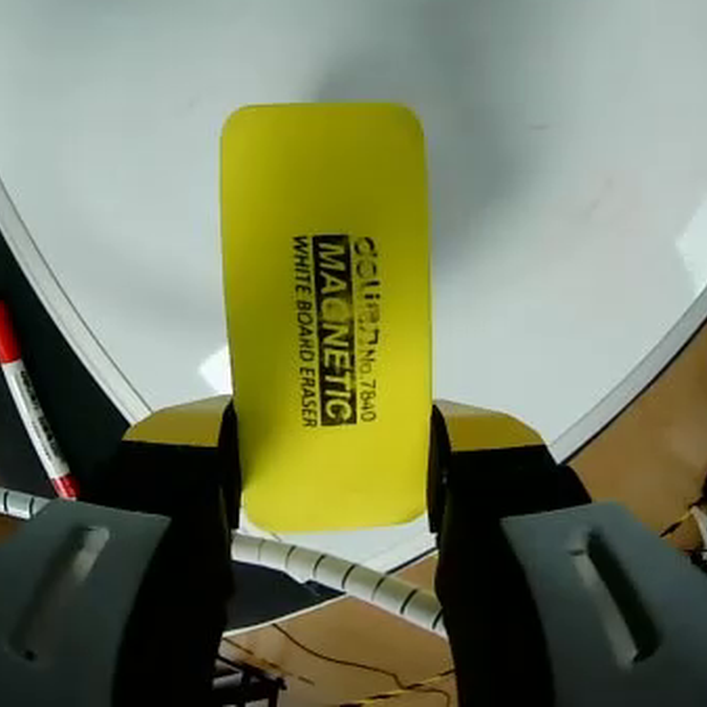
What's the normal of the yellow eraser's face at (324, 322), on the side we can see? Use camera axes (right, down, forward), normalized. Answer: [0.10, 0.22, -0.97]
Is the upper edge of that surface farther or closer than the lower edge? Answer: closer
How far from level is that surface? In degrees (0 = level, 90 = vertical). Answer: 9°
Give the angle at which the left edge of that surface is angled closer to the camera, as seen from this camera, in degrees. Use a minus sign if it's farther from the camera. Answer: 2
